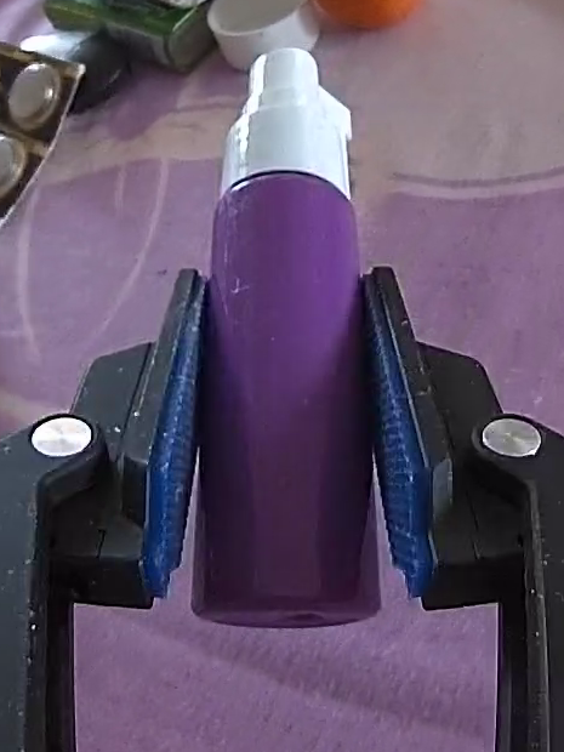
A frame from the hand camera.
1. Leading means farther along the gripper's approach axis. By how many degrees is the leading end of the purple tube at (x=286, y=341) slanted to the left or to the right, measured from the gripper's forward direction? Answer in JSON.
{"direction": "right", "degrees": 2}
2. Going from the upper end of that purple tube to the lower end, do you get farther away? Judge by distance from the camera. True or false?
False
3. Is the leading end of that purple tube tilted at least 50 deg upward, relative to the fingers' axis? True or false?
False
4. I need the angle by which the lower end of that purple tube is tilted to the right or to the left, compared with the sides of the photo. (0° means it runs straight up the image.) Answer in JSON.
{"direction": "left", "degrees": 1}
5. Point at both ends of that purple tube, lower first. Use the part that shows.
(x=278, y=626) and (x=292, y=52)
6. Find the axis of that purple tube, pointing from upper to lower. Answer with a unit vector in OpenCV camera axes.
(-0.03, 0.92, -0.39)
